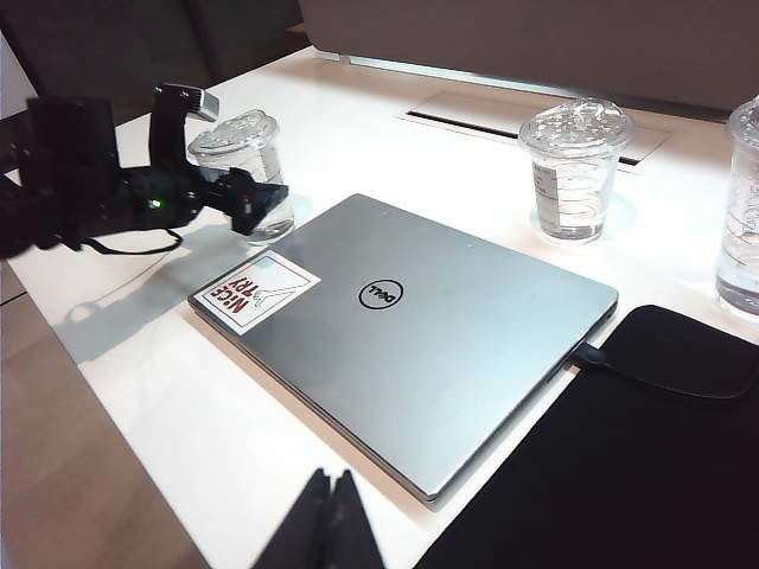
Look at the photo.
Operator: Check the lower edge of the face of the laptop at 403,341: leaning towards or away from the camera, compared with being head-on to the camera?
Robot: towards
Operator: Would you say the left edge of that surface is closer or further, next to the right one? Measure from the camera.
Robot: further
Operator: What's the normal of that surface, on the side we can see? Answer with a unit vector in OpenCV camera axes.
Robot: x=-0.18, y=-0.76, z=-0.62
